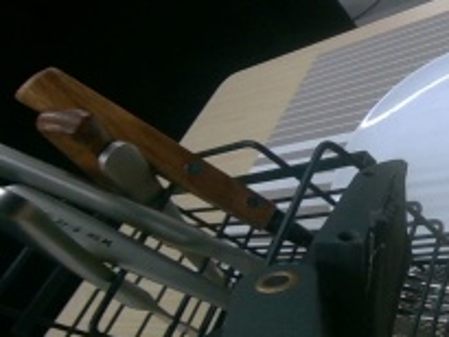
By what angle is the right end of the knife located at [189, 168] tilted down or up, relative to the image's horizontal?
33 deg down
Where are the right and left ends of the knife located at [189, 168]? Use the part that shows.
[308, 245] and [38, 70]
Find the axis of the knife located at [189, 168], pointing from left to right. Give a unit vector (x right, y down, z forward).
x=0.80, y=0.60, z=0.03
